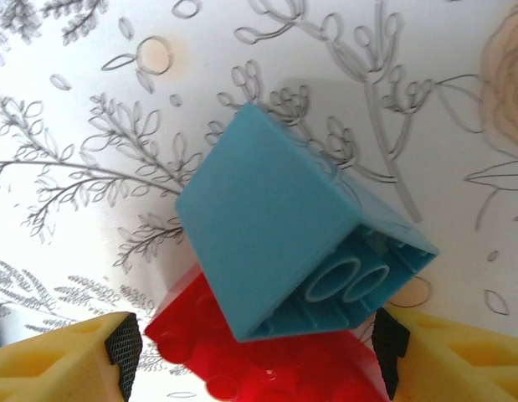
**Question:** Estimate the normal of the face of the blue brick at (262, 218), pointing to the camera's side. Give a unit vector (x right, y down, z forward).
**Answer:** (-0.65, -0.20, -0.74)

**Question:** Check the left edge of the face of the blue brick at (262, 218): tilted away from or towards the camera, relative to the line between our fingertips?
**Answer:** Away.

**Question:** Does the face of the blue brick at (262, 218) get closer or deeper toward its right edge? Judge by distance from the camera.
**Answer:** Closer.

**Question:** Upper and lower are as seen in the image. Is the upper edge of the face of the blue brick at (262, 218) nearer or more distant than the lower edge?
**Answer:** More distant.

